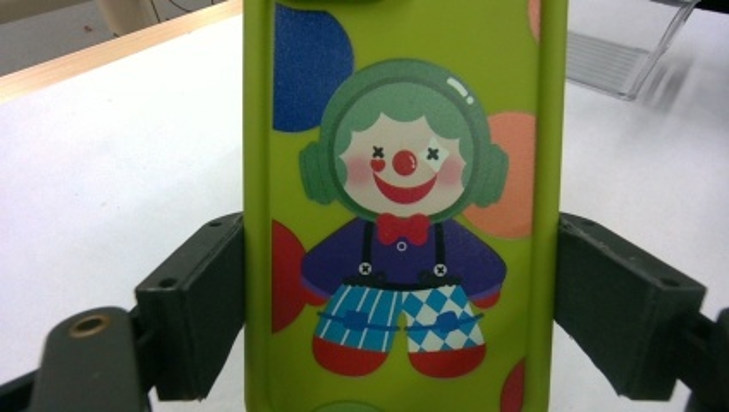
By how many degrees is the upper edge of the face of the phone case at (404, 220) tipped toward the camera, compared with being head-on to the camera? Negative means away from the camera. 7
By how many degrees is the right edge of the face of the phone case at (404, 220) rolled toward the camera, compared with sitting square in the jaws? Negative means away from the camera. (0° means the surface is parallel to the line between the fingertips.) 1
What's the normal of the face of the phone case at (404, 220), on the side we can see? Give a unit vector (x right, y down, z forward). x=-0.02, y=0.09, z=-1.00
